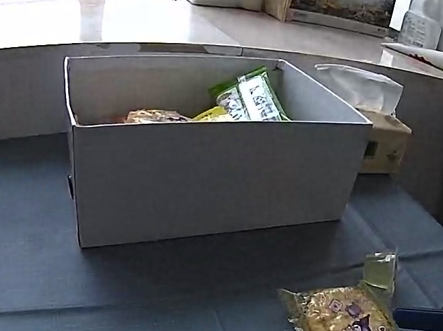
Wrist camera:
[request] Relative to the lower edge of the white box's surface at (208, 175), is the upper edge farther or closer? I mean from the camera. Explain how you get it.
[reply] Normal (right, down, forward): (0.34, 0.51, -0.79)
Result: Closer.
